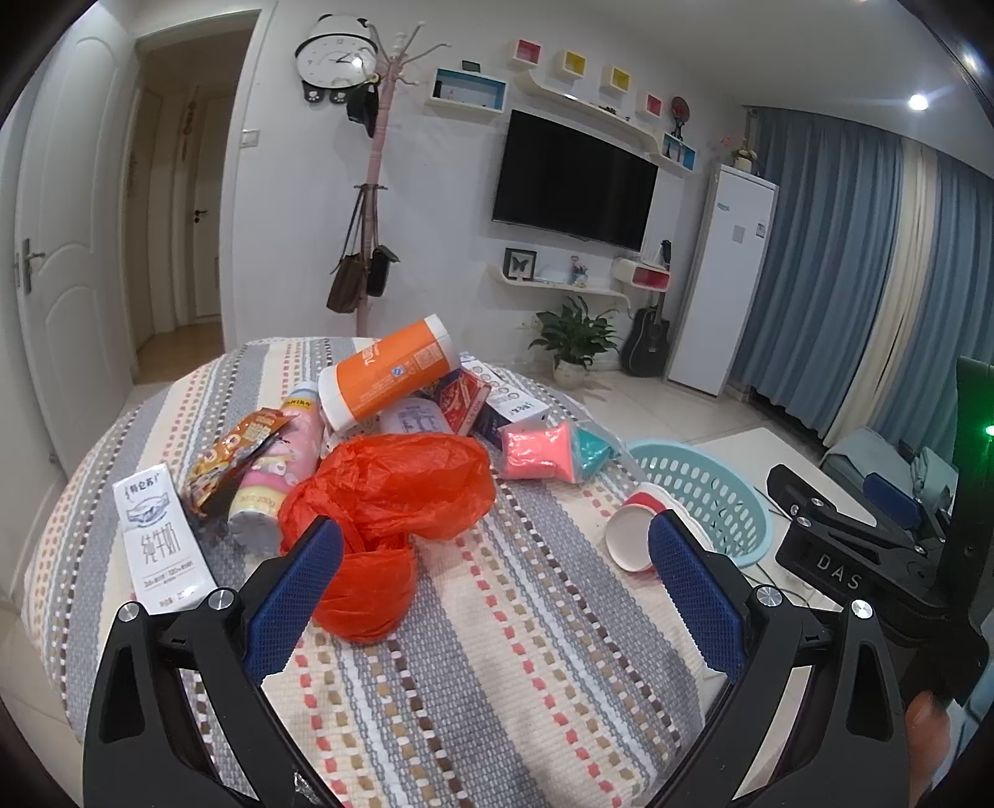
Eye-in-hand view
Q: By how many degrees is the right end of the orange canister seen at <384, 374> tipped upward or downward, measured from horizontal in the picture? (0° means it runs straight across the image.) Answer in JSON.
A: {"direction": "up", "degrees": 30}
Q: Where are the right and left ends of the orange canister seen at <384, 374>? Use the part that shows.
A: <451, 337> and <318, 414>
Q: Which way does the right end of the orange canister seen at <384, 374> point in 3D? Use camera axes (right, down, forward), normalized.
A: (0.84, -0.50, 0.20)
